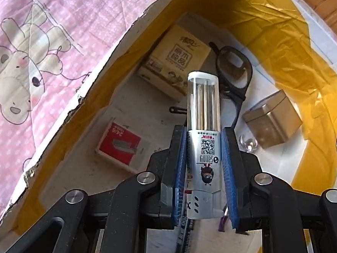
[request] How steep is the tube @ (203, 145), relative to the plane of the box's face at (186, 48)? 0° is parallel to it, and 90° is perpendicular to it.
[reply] 2 degrees
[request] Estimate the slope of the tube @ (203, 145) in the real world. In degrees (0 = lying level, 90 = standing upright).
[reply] 2 degrees
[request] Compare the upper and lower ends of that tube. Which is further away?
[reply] Upper
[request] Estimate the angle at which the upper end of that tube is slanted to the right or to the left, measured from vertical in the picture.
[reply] Left by 1 degree
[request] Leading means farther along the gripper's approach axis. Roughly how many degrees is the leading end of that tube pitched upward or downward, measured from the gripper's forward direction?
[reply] Up by 45 degrees
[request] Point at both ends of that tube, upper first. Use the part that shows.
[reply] (202, 71) and (205, 219)
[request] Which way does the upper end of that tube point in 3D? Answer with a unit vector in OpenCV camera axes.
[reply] [0.04, -0.96, 0.27]
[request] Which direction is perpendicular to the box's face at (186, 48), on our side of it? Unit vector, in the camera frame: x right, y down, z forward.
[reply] [0.34, -0.22, -0.91]
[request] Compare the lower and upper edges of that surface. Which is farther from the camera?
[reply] Upper
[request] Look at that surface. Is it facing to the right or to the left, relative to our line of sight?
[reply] Right
